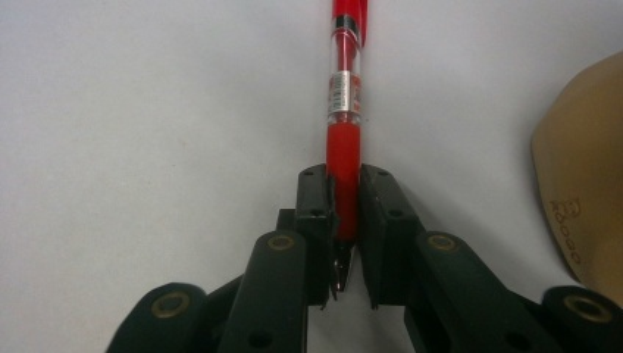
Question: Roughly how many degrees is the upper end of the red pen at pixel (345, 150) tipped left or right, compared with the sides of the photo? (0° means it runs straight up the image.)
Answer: 0°

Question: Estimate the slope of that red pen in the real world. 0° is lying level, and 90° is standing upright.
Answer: 4°

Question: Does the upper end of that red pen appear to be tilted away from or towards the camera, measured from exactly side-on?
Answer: Away

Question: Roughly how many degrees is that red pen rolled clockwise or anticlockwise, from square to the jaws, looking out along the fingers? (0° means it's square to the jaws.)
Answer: 1° clockwise

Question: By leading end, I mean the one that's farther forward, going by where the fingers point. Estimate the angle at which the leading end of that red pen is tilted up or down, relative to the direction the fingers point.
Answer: 61° up

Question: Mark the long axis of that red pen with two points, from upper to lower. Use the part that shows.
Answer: (344, 0) and (345, 290)

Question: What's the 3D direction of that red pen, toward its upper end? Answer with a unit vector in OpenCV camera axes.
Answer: (0.02, -0.98, 0.19)

